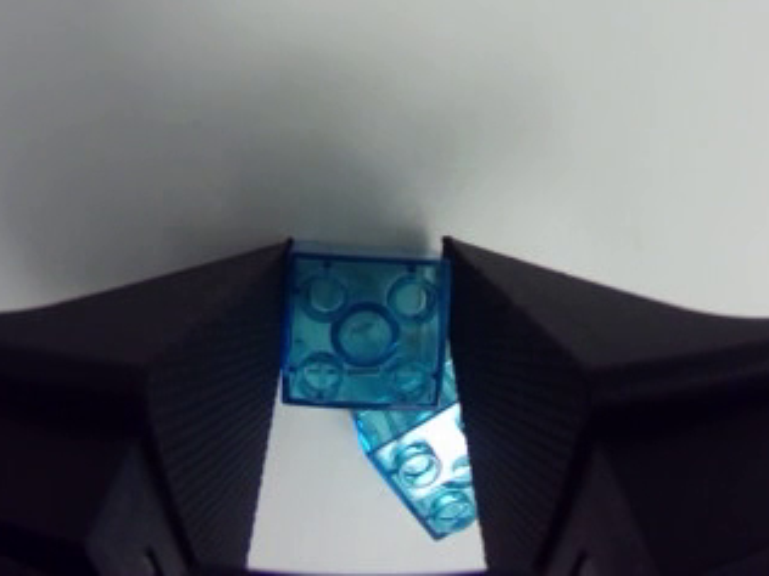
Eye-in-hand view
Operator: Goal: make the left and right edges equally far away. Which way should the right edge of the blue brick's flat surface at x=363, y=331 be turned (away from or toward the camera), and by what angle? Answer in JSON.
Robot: {"turn": "toward", "degrees": 1}
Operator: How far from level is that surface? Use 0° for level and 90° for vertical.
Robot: 11 degrees
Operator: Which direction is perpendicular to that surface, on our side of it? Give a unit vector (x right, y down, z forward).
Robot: [0.06, 0.05, -1.00]
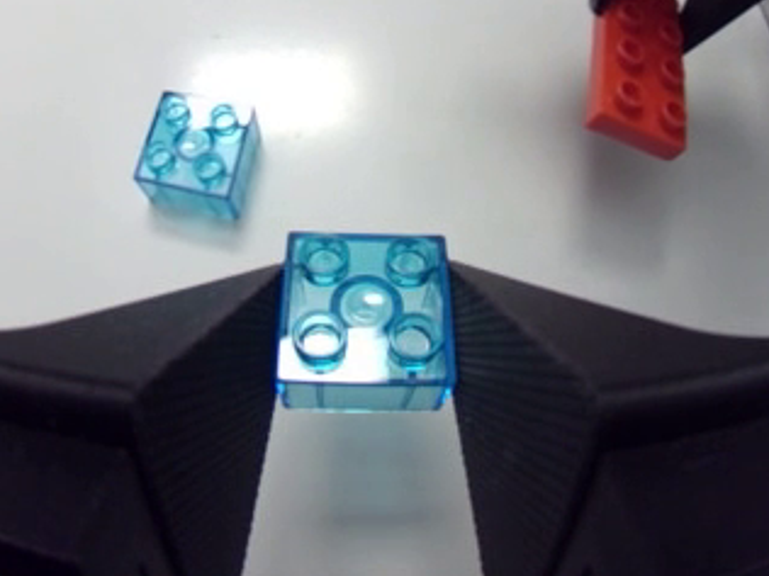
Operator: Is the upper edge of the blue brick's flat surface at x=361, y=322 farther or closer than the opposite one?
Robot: Farther
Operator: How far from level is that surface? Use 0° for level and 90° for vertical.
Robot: 5 degrees
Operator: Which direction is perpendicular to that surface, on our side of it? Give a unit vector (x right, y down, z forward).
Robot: [0.07, -0.24, -0.97]
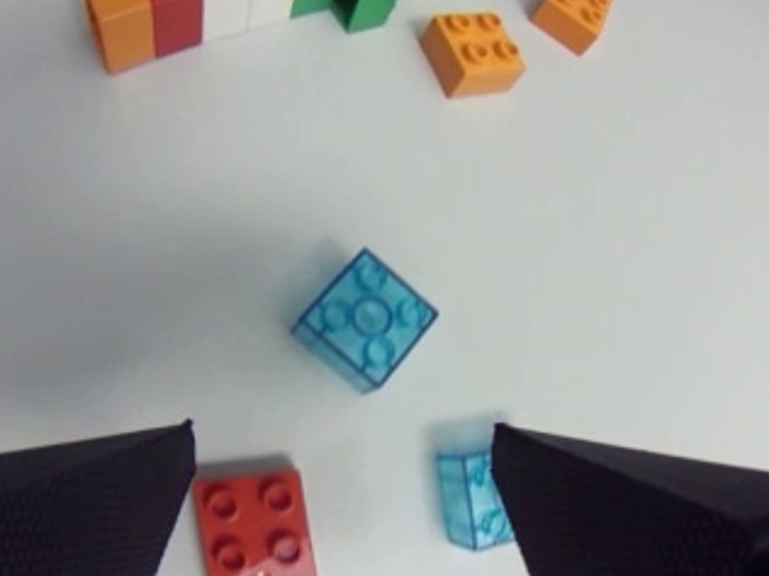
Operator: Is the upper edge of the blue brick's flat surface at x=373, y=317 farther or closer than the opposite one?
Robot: Farther
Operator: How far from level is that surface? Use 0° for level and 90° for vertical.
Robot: 2 degrees
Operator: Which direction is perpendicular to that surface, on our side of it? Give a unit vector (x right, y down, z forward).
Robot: [0.26, -0.26, -0.93]
